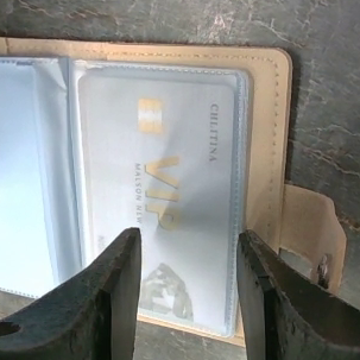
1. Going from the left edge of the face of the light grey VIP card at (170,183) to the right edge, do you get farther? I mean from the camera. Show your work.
Normal (right, down, forward): x=-0.38, y=0.27, z=-0.88
Result: No.
